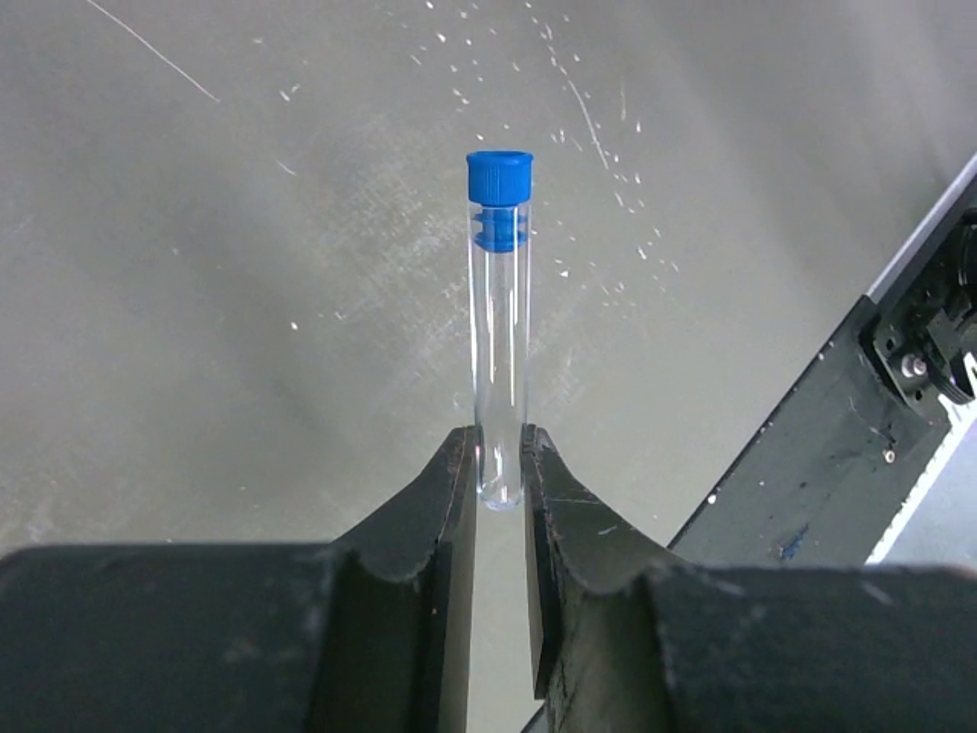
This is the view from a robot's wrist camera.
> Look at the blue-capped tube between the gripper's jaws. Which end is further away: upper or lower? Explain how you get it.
Ends: upper [497, 151]; lower [501, 509]
Axis, lower to upper (right, down, forward): [-0.02, -0.88, -0.47]
Result: the lower end
